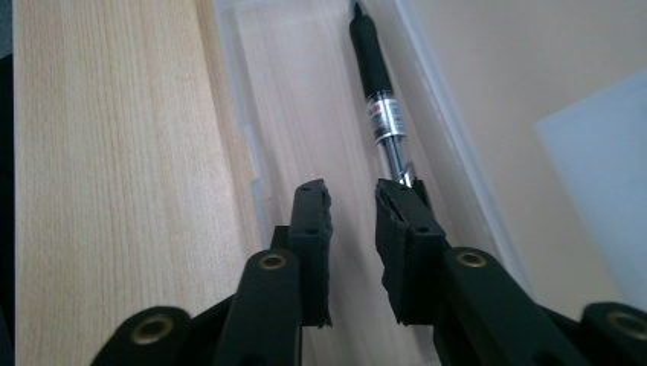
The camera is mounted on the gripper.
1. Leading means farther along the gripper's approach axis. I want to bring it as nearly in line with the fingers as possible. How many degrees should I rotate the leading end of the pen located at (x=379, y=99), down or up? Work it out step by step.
Ends: upper (x=354, y=2); lower (x=403, y=187)
Axis, lower to upper (right, down, forward): x=-0.20, y=-0.96, z=0.21
Fingers: x=-0.01, y=-0.31, z=0.95
Result: Turn it 60° down
